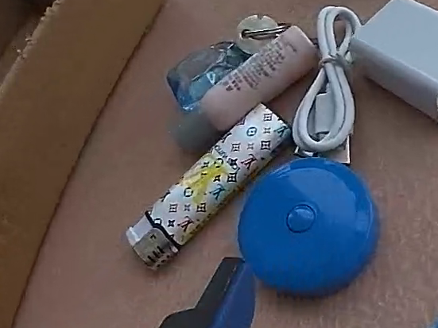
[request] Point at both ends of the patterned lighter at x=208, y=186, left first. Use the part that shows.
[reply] x=137, y=256 and x=281, y=117
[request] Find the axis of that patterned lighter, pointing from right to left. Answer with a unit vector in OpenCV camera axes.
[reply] (-0.73, 0.68, 0.02)
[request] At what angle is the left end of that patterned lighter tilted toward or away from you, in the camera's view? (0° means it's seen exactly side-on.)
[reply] 4° away
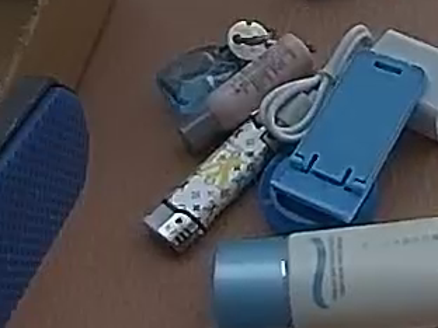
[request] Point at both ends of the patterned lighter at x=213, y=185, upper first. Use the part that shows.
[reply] x=265, y=128 and x=161, y=241
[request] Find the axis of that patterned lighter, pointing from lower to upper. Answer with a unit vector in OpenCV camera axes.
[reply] (0.65, -0.71, 0.26)
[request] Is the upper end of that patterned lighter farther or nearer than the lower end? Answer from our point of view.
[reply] farther
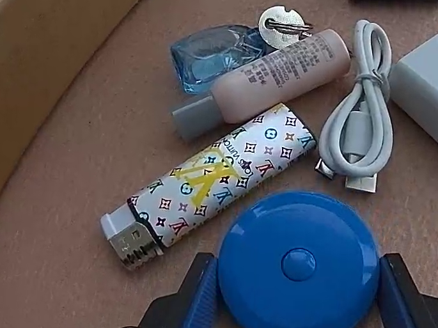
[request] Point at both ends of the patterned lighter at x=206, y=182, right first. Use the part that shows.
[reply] x=301, y=118 and x=113, y=248
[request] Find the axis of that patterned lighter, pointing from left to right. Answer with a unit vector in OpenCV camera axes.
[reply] (0.82, -0.56, 0.11)
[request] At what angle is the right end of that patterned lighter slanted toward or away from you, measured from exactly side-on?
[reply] 3° away
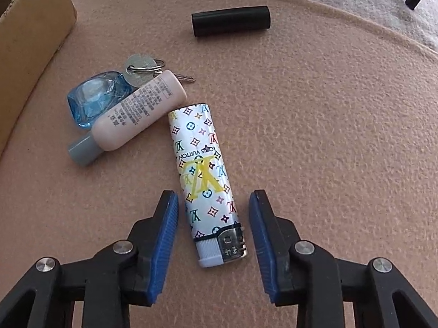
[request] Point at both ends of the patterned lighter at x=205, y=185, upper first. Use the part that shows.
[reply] x=188, y=105 and x=223, y=263
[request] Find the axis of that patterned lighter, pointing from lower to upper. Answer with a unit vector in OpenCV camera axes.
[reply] (-0.23, -0.93, 0.27)
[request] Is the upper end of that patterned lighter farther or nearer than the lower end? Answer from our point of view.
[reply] farther
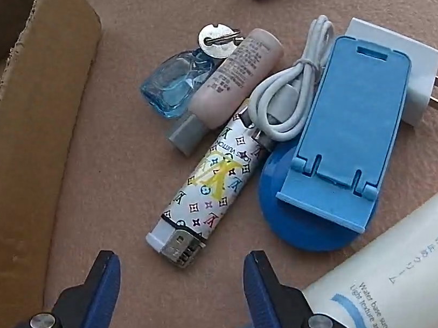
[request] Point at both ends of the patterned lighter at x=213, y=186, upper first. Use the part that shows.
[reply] x=263, y=116 and x=162, y=255
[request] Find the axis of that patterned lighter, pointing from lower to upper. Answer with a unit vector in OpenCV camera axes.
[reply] (0.58, -0.80, 0.14)
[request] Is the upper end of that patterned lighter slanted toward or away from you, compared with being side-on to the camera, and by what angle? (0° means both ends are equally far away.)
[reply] 5° away
